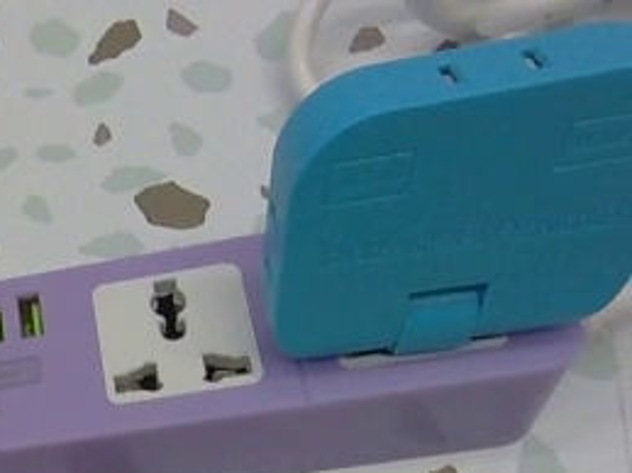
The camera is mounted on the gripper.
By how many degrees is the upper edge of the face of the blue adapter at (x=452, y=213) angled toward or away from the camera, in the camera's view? toward by 37 degrees
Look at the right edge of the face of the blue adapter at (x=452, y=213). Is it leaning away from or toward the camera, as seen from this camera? away
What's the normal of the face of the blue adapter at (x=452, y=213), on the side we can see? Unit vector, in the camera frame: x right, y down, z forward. x=0.22, y=0.58, z=-0.78
